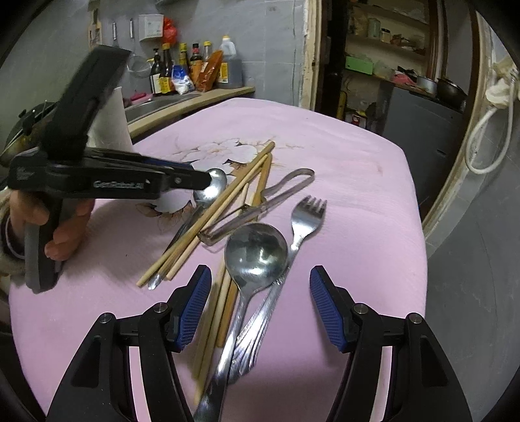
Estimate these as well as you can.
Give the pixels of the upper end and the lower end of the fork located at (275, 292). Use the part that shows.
(315, 196) and (227, 382)

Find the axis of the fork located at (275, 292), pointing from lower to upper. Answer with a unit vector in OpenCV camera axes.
x=0.42, y=-0.68, z=0.60

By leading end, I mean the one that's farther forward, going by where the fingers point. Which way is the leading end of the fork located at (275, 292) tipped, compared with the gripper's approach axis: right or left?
right

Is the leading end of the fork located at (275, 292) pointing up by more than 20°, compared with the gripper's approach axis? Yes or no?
yes

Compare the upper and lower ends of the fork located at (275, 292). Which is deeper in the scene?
the upper end

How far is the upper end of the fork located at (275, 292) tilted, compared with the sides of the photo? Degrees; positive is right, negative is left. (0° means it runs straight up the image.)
25

